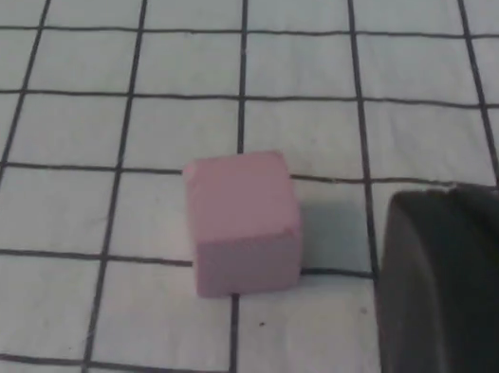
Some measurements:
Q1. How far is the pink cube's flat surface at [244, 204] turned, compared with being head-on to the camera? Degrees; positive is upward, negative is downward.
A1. 33

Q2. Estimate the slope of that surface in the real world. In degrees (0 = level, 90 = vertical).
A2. 3°.

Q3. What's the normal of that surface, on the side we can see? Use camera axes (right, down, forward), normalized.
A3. (-0.04, -0.57, -0.82)

